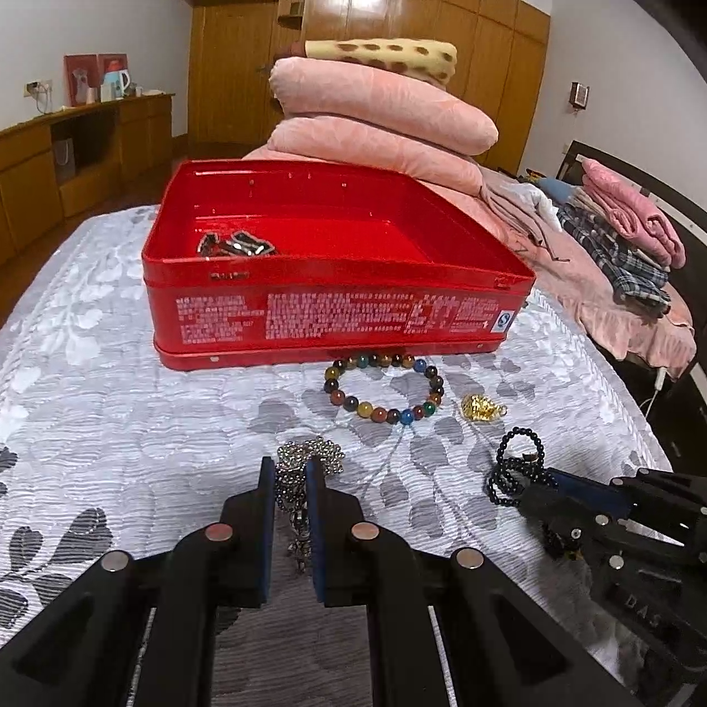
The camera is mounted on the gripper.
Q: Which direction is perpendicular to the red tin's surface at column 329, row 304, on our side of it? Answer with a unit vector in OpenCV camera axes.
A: [0.30, 0.69, -0.66]
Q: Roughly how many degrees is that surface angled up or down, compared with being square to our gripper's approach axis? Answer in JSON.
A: {"direction": "down", "degrees": 33}
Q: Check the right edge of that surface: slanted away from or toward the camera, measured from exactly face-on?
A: Away
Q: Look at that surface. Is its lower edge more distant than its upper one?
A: Yes
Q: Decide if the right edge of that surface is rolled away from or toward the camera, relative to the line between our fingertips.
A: Away
